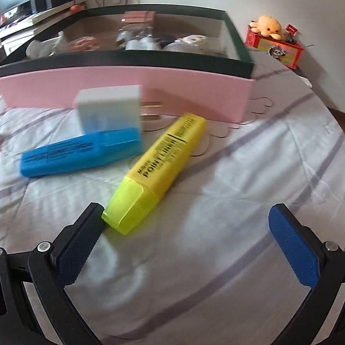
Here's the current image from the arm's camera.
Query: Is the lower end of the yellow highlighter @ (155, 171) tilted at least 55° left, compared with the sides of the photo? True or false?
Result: False.
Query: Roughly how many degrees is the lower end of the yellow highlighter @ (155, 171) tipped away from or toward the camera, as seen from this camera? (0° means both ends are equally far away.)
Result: 28° toward.
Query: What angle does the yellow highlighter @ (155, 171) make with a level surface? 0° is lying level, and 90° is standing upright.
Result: 1°.
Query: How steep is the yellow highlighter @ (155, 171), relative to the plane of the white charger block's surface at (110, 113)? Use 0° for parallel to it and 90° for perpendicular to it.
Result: 52°.
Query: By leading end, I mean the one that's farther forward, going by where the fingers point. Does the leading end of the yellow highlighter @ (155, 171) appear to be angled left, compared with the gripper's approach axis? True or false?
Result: False.
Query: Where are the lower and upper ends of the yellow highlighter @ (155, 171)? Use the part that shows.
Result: (113, 228) and (198, 114)
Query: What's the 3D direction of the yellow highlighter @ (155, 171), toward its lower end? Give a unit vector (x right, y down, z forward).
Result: [-0.50, 0.73, -0.46]
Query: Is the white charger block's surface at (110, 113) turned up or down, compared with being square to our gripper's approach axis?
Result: Down.
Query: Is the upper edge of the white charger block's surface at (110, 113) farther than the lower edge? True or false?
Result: False.
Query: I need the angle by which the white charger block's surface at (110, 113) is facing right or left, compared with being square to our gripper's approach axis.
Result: 10° right.
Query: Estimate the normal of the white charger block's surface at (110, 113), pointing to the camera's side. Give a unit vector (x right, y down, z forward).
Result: [0.11, 0.70, -0.71]
